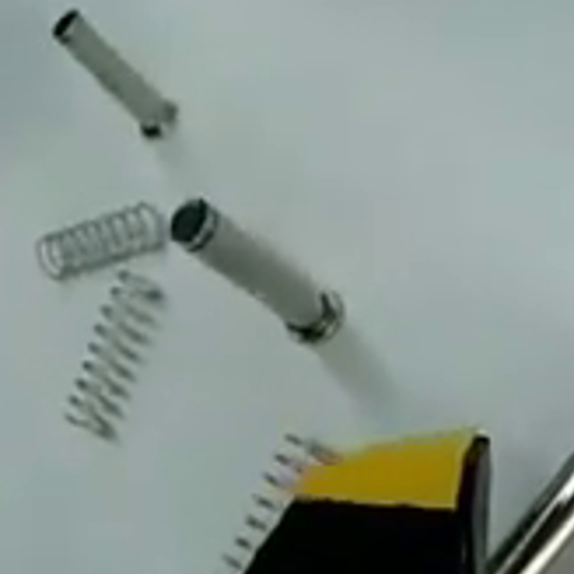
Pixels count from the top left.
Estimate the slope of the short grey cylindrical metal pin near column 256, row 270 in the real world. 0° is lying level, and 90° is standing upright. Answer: 89 degrees
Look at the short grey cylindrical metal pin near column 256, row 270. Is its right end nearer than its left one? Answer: nope
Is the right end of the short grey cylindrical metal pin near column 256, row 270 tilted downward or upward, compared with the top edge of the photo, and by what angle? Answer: 36 degrees down
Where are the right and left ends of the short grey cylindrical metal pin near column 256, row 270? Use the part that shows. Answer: column 338, row 328 and column 177, row 209
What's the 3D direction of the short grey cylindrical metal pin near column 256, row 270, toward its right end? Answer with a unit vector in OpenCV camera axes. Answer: (0.51, 0.36, 0.78)
